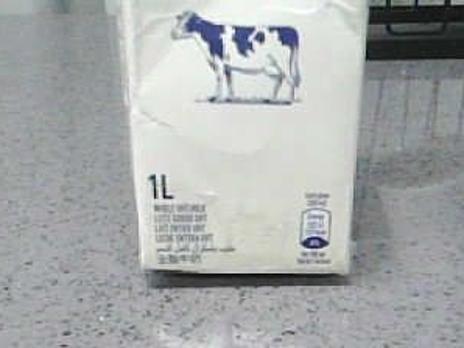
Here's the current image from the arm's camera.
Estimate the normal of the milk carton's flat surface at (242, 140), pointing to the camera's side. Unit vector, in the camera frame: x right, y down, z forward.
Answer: (0.00, 0.29, -0.96)
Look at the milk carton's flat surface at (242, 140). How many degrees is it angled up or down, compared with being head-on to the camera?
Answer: 14 degrees down
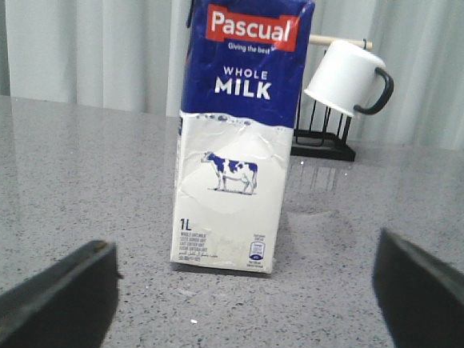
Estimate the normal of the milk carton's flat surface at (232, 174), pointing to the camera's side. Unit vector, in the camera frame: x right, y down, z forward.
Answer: (0.02, 0.27, -0.96)
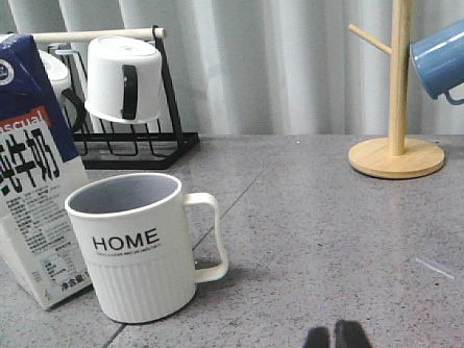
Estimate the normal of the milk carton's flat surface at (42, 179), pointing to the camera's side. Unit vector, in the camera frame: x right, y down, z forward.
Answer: (0.62, 0.21, -0.76)
